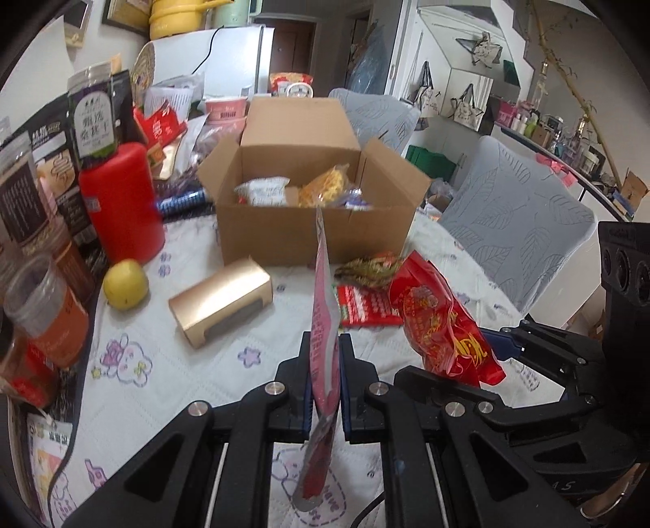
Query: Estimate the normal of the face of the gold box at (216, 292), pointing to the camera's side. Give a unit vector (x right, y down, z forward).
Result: x=0.13, y=-0.71, z=-0.69
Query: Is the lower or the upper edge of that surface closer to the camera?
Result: Lower
